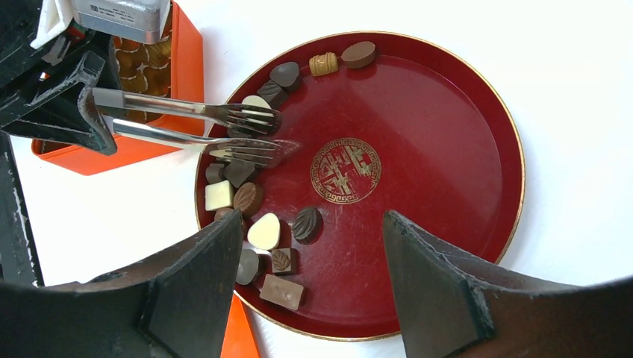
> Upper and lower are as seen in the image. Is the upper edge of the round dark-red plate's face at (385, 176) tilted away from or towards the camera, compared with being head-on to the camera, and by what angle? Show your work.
Normal (right, down, forward): x=-0.23, y=-0.34, z=-0.91
Result: Away by 20°.
